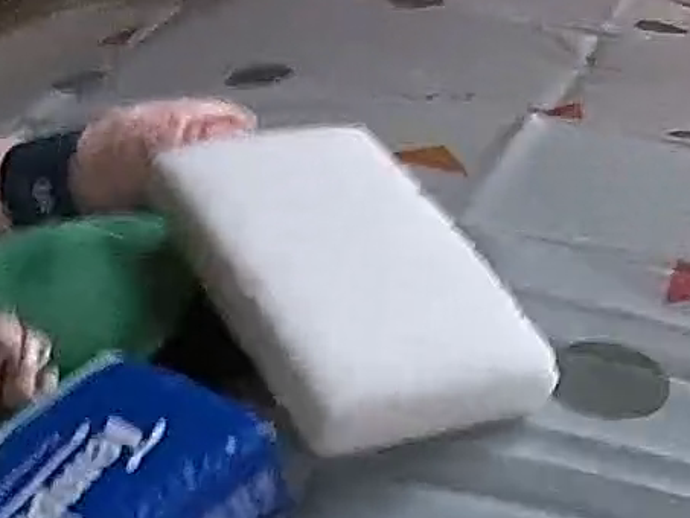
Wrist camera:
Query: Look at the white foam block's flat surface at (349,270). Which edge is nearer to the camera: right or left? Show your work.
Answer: Normal (right, down, forward): (0.17, -0.75, -0.64)
Result: The left edge.
